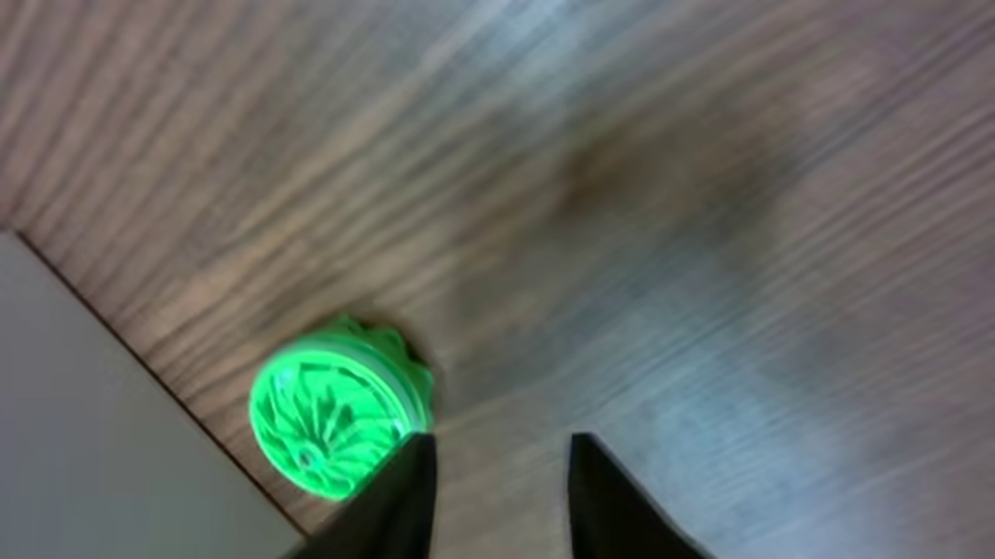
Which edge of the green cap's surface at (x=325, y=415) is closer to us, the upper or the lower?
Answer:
Upper.
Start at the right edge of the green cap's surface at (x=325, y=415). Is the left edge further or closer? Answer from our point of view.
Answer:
Further.
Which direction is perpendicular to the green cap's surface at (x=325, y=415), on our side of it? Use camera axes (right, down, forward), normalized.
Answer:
(-0.16, 0.26, -0.95)
